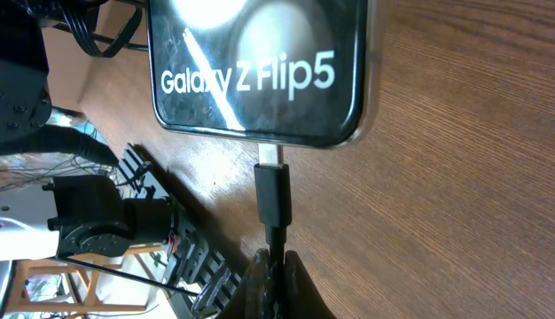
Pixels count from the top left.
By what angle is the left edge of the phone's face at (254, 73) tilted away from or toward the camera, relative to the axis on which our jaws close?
Away by 31 degrees
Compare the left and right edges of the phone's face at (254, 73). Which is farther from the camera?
Left
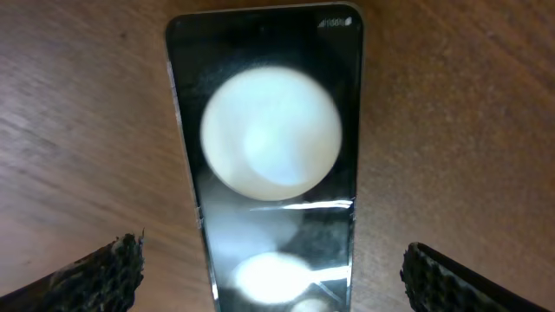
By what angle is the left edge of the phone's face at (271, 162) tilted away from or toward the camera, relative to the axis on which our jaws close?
0 degrees
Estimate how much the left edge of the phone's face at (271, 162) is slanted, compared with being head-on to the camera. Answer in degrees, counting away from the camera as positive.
1
